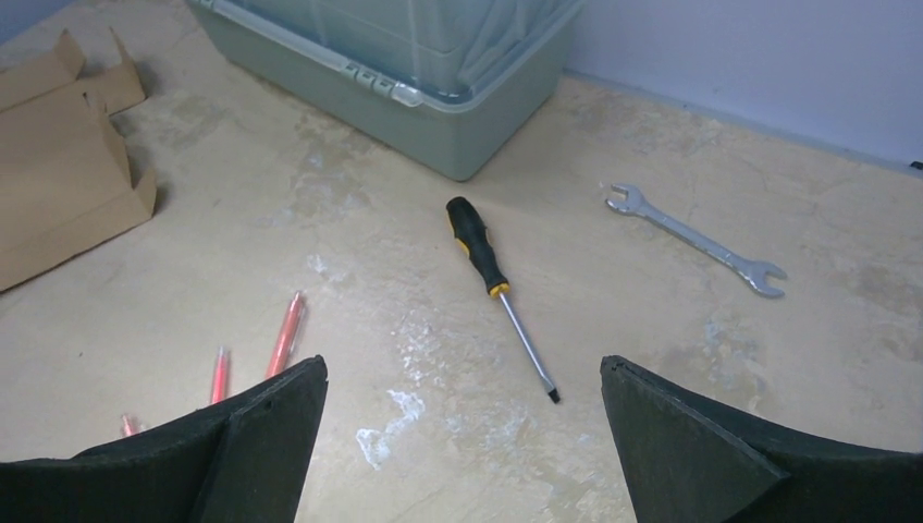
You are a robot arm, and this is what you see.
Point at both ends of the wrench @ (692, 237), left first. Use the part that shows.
(610, 190) and (785, 291)

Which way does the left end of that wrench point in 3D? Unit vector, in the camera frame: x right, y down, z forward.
x=-0.74, y=-0.54, z=0.39

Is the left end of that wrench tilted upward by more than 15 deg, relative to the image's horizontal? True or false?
True.

